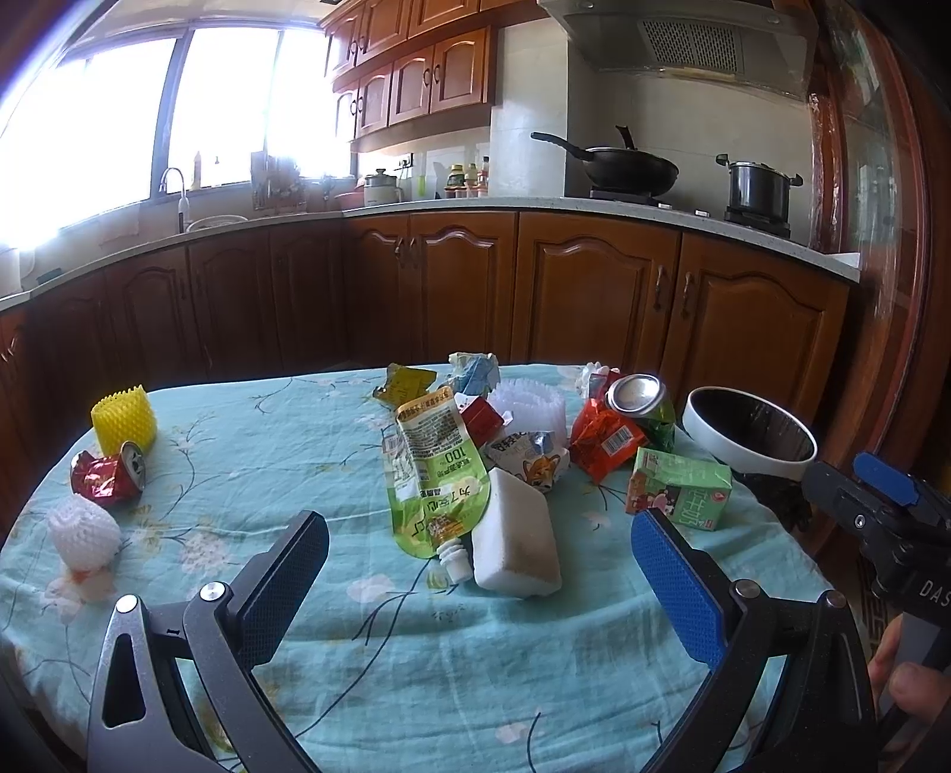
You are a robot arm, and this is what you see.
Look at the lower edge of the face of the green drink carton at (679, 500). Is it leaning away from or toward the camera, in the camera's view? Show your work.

Normal (right, down, forward): x=-0.51, y=0.33, z=-0.79
Result: away from the camera

